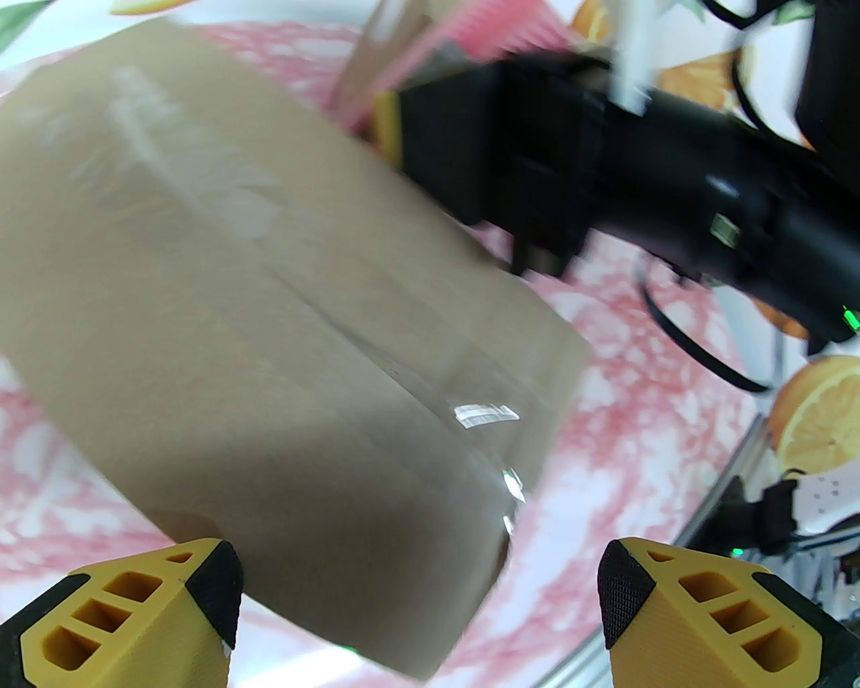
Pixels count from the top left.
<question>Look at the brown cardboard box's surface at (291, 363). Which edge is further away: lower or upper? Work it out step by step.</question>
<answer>Normal (right, down, forward): [0.47, -0.31, -0.83]
Result: upper</answer>
